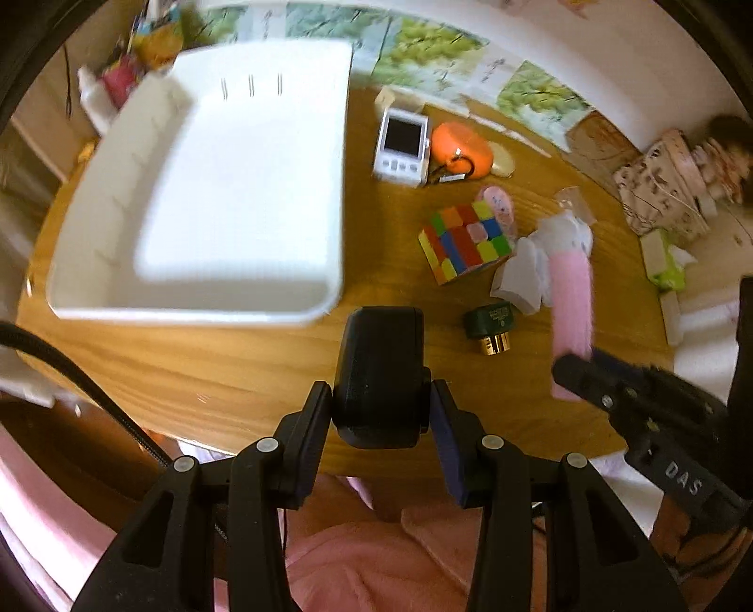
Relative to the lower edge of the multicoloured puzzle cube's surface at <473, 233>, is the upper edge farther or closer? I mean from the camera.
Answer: Farther
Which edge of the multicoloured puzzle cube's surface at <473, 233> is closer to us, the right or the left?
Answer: Left
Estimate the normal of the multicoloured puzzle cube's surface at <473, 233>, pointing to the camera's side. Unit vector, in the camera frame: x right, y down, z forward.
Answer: (0.20, -0.21, -0.96)
